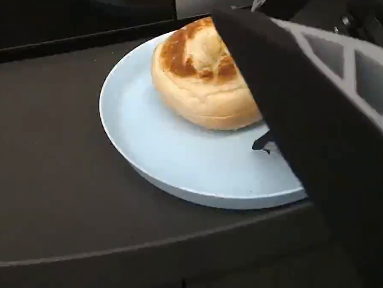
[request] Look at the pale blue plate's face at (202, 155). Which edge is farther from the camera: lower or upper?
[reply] The upper edge.
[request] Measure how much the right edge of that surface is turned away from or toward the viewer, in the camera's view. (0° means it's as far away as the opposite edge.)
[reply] Toward the viewer by 1 degree.
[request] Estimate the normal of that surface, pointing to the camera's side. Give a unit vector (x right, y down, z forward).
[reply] (-0.03, -0.72, -0.69)
